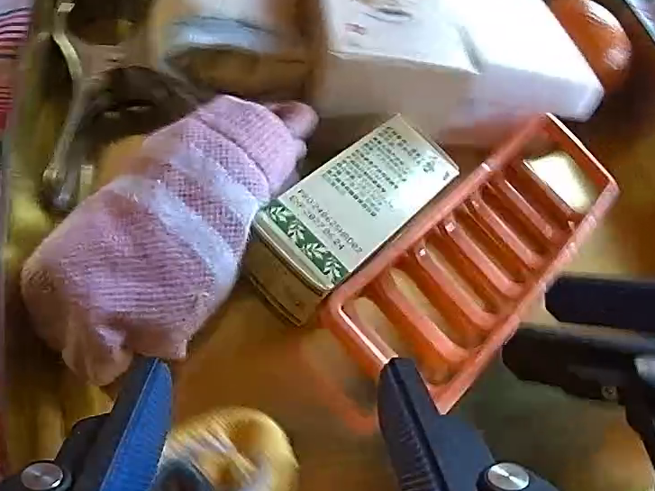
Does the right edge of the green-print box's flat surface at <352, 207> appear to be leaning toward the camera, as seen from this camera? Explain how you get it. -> Normal (right, down, forward): (0.27, -0.43, -0.86)
Result: nope
